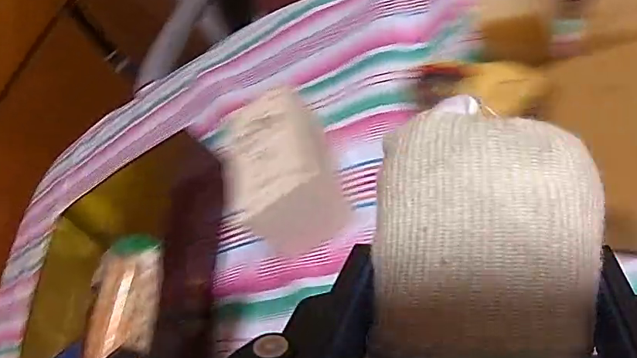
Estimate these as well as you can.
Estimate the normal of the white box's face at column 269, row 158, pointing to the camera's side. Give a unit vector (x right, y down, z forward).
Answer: x=-0.57, y=-0.52, z=-0.63
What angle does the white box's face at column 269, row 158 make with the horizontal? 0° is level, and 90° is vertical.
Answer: 1°
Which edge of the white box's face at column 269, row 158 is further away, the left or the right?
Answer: the left edge
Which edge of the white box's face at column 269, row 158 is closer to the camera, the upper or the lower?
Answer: the lower edge
